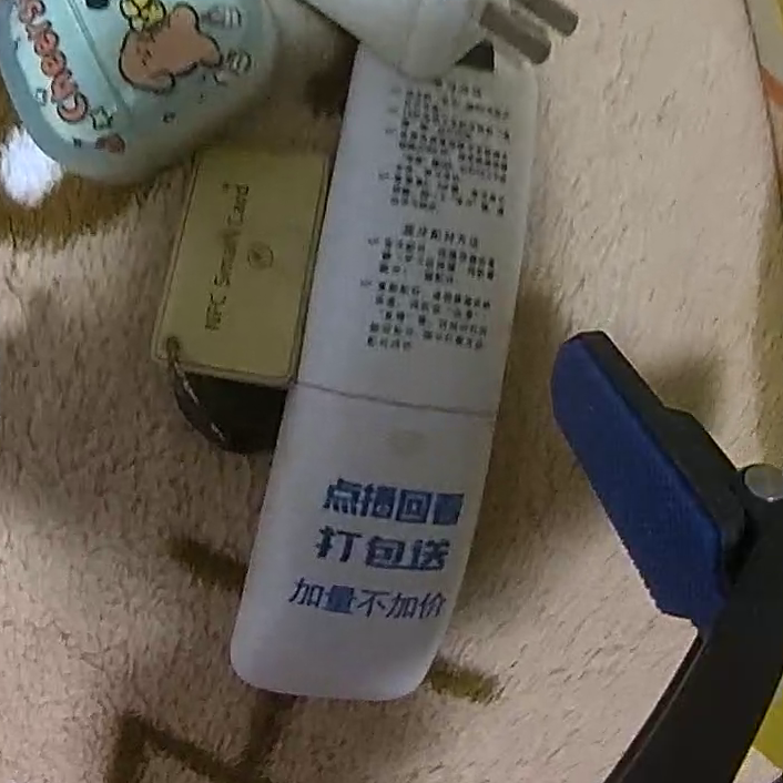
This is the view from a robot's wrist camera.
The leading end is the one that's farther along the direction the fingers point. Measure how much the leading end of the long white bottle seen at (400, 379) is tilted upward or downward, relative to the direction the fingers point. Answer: Upward by 57 degrees
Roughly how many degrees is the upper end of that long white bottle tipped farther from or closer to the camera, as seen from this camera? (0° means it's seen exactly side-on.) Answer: 0 degrees
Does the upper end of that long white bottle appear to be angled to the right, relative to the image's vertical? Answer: Yes
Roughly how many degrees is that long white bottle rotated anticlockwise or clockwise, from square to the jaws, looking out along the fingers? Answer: Clockwise by 13 degrees
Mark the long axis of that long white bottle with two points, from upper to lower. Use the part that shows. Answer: (448, 46) and (325, 702)
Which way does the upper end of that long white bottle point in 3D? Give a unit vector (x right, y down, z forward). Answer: (0.17, -0.99, -0.01)
